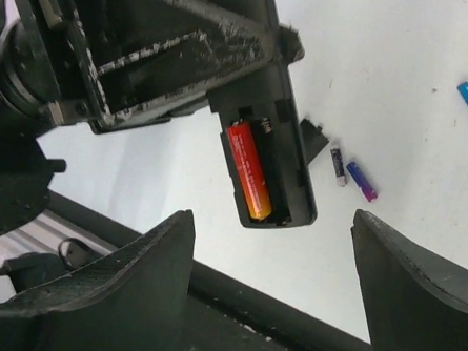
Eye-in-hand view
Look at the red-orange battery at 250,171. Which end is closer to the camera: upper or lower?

the upper end

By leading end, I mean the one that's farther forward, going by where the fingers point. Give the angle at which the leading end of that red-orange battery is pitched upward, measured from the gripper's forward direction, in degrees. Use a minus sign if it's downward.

50

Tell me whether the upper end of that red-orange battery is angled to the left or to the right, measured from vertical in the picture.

to the left

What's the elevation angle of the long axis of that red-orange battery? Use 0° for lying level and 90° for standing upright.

21°

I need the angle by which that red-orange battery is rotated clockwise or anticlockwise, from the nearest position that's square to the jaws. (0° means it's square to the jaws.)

anticlockwise by 17°

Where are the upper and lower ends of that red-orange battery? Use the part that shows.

237,123 and 262,219

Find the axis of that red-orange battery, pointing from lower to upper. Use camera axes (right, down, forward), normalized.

[-0.26, -0.95, -0.16]

